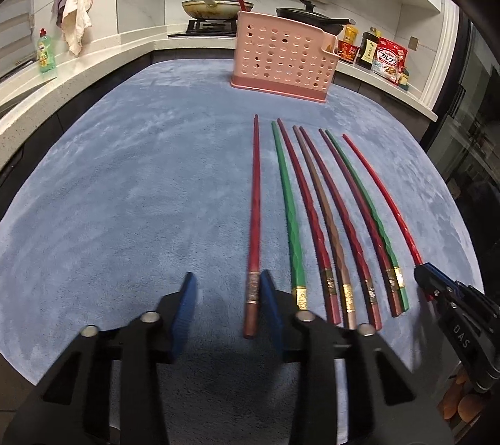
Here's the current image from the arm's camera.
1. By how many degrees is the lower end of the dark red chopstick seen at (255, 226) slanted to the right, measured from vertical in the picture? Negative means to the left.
-2
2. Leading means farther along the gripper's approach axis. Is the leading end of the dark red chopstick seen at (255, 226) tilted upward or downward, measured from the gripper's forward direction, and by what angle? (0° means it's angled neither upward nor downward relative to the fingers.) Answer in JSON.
{"direction": "up", "degrees": 41}
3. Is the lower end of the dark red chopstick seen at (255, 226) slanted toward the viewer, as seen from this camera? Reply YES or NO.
YES
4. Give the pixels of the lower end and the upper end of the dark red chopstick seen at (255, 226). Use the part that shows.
(249, 338) and (255, 114)
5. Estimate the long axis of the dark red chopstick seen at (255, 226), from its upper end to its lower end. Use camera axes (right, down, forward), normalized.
x=-0.04, y=0.82, z=-0.56
